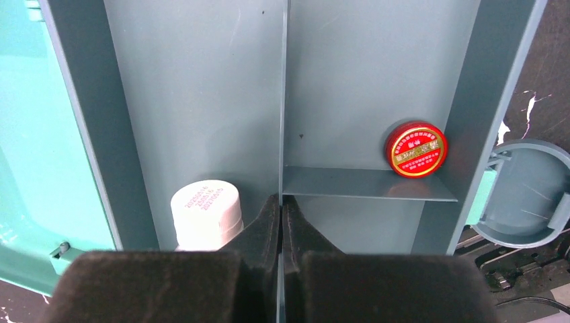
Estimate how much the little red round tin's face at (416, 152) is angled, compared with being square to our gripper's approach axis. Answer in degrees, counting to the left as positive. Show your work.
Normal (right, down, forward): x=-0.06, y=0.35, z=-0.93
Fingers: x=-0.01, y=-0.76, z=0.65
Result: 5

